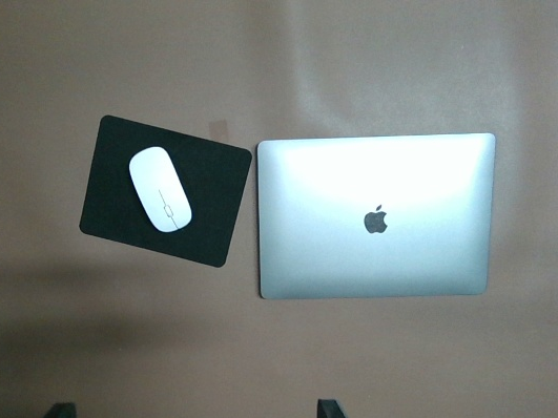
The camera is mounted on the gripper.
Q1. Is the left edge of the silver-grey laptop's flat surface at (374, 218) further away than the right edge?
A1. No.

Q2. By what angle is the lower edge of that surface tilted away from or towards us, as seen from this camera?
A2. 4° away from us.

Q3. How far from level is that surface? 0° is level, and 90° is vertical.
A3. 1°.

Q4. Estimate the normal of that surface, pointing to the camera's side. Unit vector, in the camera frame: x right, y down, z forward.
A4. [0.09, 0.04, -0.99]

